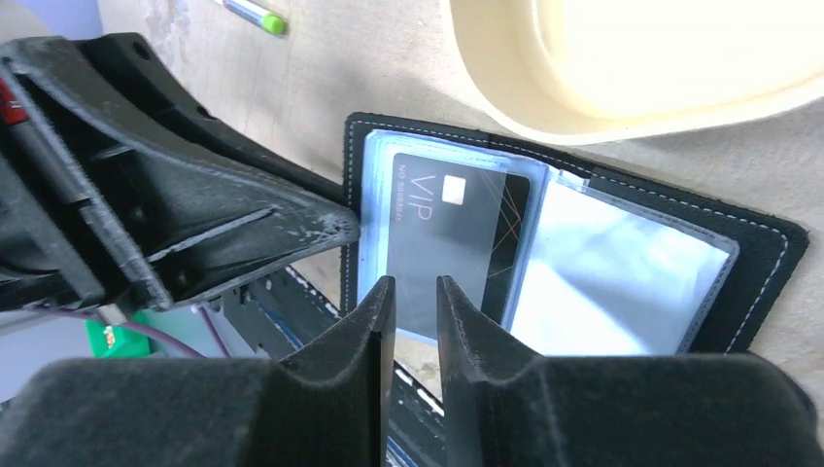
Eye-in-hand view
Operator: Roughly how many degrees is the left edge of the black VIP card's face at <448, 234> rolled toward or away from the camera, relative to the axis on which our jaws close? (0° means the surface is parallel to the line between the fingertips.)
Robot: 18° away from the camera
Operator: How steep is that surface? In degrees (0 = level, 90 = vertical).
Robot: 25°
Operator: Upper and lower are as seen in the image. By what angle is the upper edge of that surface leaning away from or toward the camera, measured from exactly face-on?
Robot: 22° toward the camera
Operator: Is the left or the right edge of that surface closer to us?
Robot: The right edge
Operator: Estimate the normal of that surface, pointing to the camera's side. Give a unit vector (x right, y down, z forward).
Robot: [-0.33, 0.36, -0.87]
